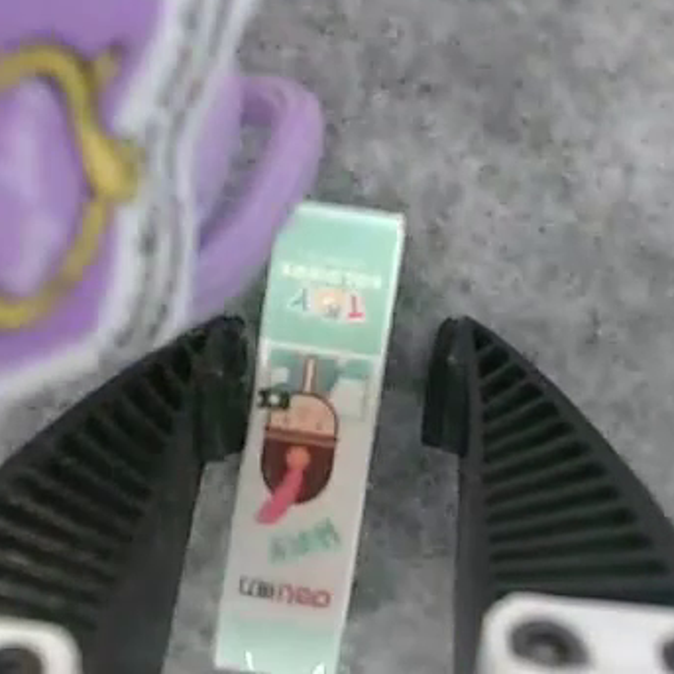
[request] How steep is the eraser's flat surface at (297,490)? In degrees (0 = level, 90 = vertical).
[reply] 2°.
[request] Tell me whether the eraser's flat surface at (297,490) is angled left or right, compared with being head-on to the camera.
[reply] Left.
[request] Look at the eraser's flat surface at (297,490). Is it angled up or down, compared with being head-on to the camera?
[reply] Down.
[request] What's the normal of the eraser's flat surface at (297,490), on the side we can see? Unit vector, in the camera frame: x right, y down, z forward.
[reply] [-0.09, 0.11, -0.99]
